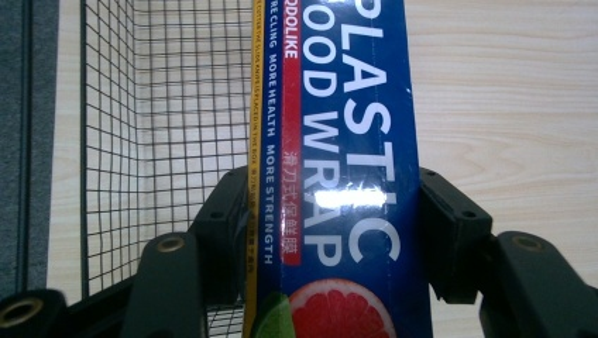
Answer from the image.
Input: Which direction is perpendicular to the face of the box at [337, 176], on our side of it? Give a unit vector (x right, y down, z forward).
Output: x=0.18, y=-0.22, z=-0.96
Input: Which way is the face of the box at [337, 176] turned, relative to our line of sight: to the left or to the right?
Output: right
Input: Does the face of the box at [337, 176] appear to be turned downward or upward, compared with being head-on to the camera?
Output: up
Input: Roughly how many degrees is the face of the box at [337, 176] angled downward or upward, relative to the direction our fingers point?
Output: 30° up
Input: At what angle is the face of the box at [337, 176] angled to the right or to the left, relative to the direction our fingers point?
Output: 12° right
